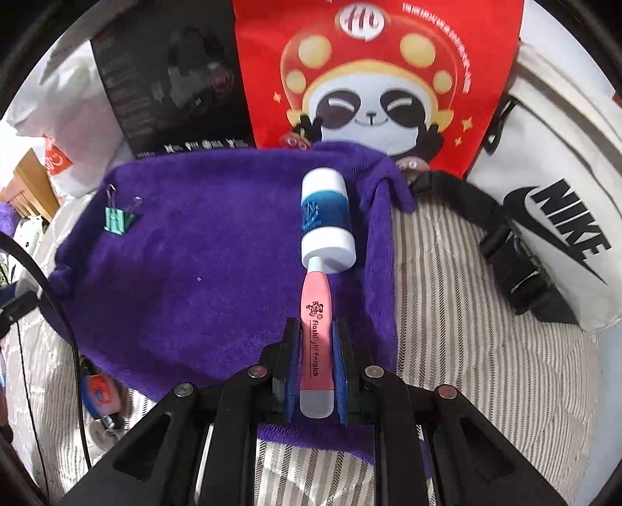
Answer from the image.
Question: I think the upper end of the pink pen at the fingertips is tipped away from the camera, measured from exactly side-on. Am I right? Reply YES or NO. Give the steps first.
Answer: Ends: upper <316, 256>; lower <317, 418>
Axis, lower to upper (right, down, forward): [0.01, -0.84, 0.54]
Result: YES

